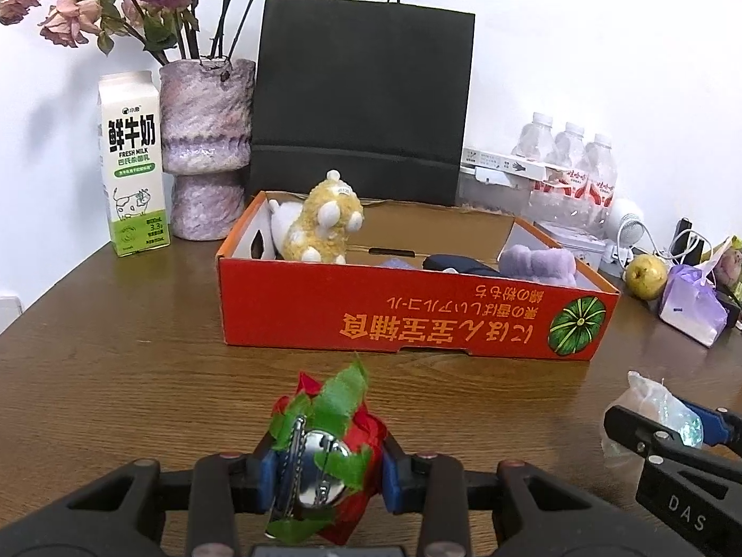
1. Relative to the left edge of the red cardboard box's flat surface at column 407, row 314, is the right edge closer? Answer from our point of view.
No.
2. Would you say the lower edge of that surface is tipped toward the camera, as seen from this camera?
No.
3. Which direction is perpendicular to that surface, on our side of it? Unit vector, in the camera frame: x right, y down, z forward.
[0.10, 0.45, -0.89]
